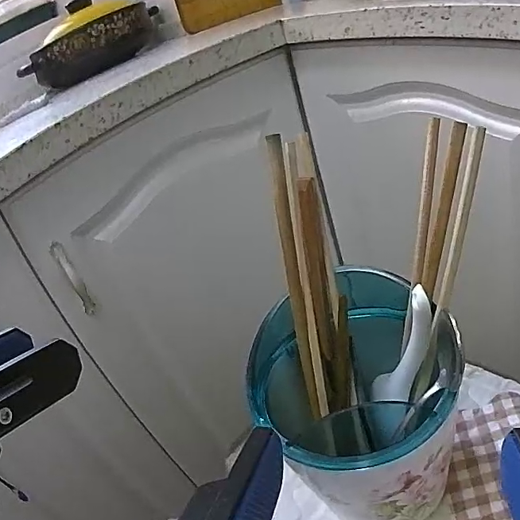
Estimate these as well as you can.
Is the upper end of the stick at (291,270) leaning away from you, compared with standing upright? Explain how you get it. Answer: Ends: upper (274,134); lower (313,406)
Axis, lower to upper (right, down, forward): [-0.16, -0.97, -0.18]
Up: [-0.31, -0.80, -0.52]
Result: Yes.
